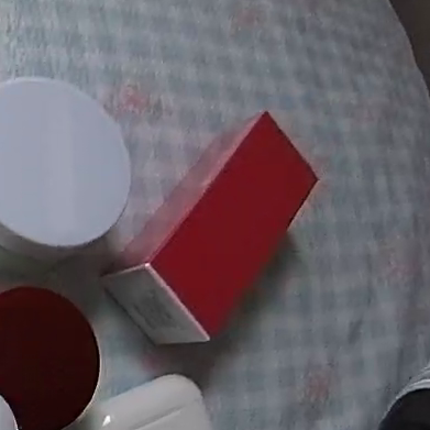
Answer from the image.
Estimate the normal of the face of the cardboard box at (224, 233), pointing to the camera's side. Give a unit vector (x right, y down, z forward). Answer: x=0.61, y=-0.23, z=-0.76
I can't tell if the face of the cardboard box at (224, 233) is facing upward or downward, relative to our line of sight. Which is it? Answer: upward
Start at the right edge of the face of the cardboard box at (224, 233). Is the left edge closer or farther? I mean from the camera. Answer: closer
